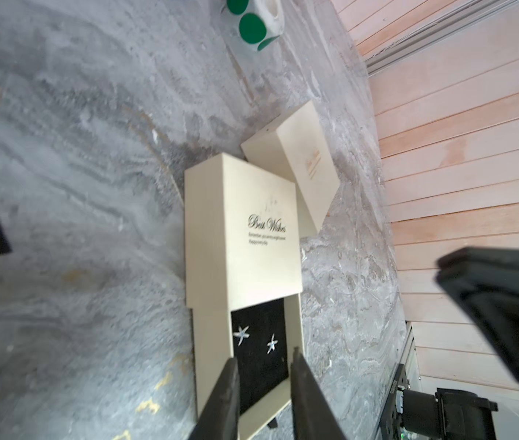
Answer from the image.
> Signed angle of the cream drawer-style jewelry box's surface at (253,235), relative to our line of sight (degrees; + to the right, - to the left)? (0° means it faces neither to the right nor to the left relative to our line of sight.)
51
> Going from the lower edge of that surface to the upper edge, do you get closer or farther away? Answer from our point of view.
farther away
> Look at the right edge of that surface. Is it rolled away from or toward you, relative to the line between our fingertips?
away from me
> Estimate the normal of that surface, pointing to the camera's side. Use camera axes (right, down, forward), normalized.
(0.79, -0.14, -0.60)
